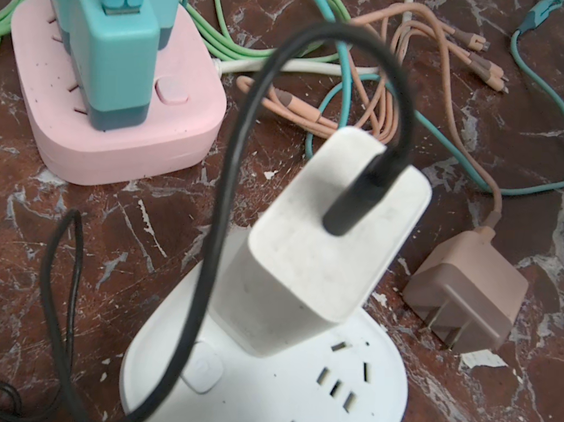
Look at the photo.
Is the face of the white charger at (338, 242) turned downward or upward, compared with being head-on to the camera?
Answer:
Upward.
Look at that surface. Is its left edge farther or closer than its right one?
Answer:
Closer.
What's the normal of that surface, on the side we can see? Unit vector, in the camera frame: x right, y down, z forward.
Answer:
x=0.36, y=-0.46, z=-0.81
